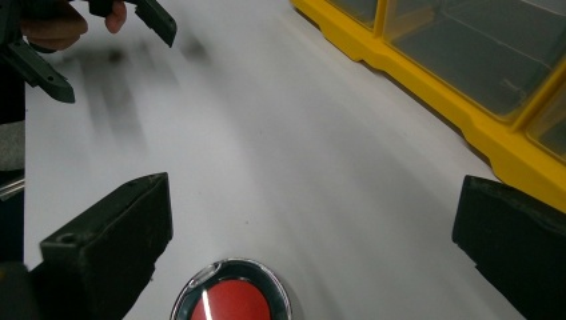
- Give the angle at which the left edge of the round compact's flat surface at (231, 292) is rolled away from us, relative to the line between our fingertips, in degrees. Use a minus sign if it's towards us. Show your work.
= Normal (right, down, forward): x=-0.09, y=-0.54, z=-0.83
Line between the fingertips: x=1.00, y=0.01, z=0.01
Result: 6
